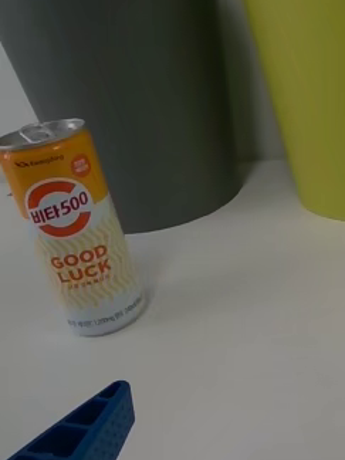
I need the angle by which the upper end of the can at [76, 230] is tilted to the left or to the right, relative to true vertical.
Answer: to the right by 1°
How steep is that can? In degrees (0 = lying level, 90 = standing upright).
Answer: 89°
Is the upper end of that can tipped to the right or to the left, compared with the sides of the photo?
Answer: to the left
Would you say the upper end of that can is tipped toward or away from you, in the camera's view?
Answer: toward me
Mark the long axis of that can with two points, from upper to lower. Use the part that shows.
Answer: [38, 123] and [113, 331]
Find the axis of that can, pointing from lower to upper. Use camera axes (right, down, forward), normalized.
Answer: [-0.23, -0.89, -0.39]
